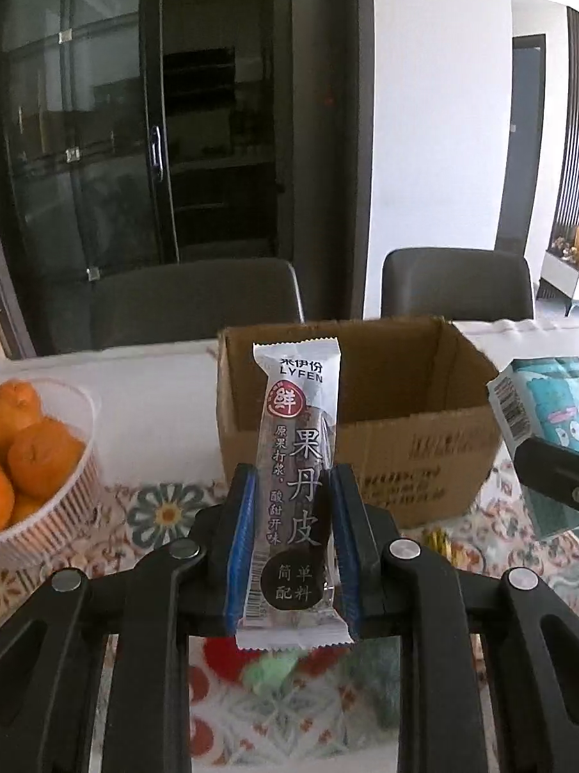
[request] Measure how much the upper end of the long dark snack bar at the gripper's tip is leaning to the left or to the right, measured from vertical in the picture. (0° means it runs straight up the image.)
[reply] 3 deg right.
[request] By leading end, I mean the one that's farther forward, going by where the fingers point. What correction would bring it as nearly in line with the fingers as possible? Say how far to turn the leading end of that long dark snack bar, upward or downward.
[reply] Turn it 43 deg down.
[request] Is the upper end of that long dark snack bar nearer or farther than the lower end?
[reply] Farther.
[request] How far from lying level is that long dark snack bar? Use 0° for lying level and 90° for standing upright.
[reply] 22 deg.
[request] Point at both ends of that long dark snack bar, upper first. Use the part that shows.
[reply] (301, 337) and (285, 651)
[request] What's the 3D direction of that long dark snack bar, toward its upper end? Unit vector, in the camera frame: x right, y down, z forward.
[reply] [0.05, -0.86, 0.50]
